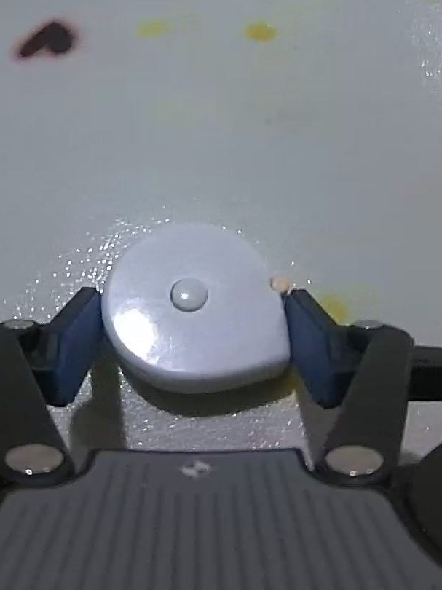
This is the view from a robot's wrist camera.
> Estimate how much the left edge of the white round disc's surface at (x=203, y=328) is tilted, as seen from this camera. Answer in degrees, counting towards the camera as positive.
-1
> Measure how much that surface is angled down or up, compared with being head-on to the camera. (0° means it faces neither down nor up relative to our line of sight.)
up by 21 degrees
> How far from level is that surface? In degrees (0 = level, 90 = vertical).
3 degrees
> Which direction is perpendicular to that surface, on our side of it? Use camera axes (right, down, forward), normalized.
[0.01, -0.42, -0.91]
